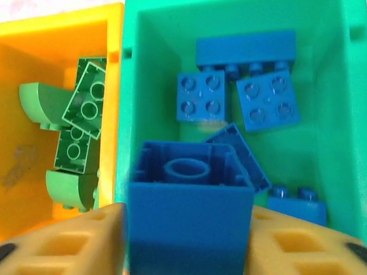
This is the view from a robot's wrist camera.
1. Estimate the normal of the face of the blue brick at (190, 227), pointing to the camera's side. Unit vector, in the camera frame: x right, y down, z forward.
x=-0.05, y=0.39, z=-0.92
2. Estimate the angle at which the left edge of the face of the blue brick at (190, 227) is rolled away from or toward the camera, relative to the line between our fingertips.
away from the camera by 4°
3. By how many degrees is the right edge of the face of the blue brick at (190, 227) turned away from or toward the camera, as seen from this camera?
toward the camera by 3°
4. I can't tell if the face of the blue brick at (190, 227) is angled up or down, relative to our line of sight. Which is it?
down
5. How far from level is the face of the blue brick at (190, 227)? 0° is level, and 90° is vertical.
29°
